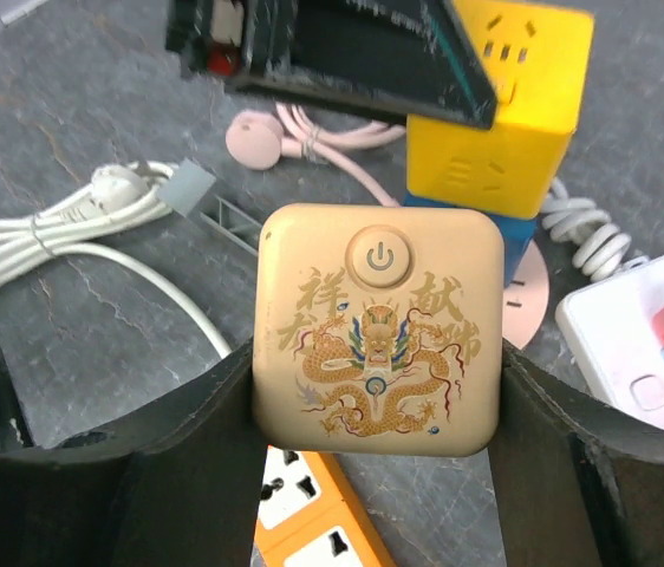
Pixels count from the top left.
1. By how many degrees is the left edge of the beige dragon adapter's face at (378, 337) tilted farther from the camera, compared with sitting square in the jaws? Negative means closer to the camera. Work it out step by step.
Normal (right, down, forward): [-0.11, -0.07, -0.99]
Line between the fingertips: [0.99, 0.00, -0.10]
Result: 1
